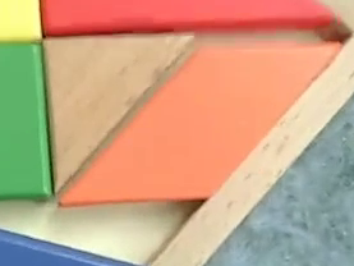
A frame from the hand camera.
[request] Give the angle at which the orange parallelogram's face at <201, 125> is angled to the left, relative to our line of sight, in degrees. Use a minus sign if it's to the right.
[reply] -12
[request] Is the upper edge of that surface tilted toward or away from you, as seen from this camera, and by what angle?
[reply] 10 degrees away
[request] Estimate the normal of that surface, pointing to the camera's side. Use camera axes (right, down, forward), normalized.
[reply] x=0.17, y=-0.16, z=-0.97
